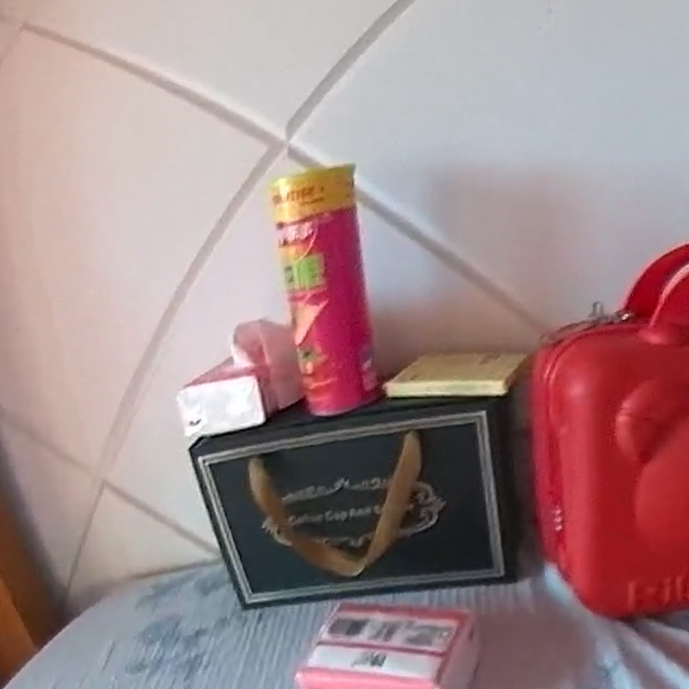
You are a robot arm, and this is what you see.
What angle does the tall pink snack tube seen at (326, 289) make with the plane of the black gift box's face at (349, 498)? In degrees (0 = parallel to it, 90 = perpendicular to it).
2°

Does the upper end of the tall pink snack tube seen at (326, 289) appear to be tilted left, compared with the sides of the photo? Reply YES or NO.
YES

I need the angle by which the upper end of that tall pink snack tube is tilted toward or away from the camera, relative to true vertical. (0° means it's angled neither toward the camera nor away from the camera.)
2° toward

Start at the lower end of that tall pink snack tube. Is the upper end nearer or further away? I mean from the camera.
nearer

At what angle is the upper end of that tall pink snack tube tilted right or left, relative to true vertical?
1° right

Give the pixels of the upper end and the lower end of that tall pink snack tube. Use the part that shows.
(310, 168) and (347, 411)

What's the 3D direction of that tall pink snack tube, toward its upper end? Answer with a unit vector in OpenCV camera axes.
(-0.19, -0.96, -0.22)

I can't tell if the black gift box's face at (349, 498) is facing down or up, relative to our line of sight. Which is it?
down

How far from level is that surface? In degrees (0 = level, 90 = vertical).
90°

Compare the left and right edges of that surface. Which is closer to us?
right

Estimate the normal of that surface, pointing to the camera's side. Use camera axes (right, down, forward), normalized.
(-0.25, 0.23, -0.94)

